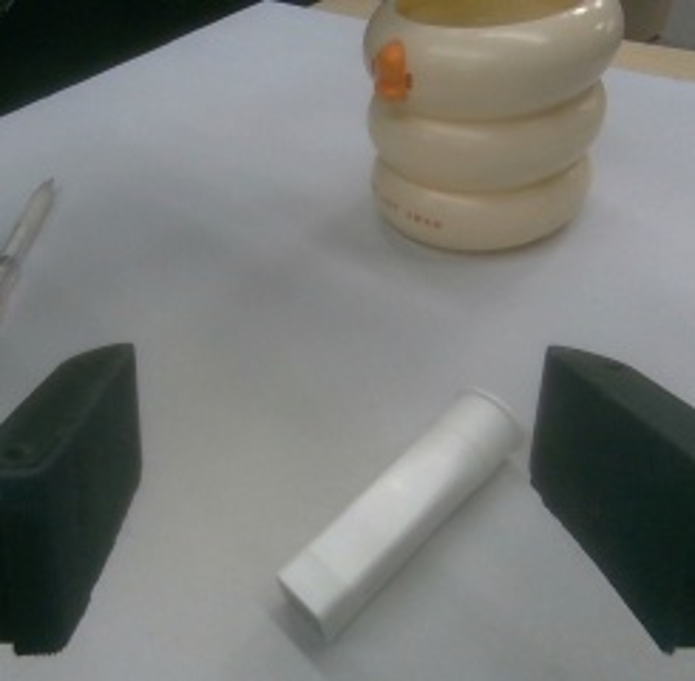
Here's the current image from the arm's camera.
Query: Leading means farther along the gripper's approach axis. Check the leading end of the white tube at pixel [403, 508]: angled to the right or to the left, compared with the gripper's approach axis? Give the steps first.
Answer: Ends: right [506, 409]; left [298, 609]
Axis, left to right (right, down, forward): x=0.71, y=-0.56, z=0.43
Fingers: x=-0.11, y=-0.29, z=0.95
Result: right
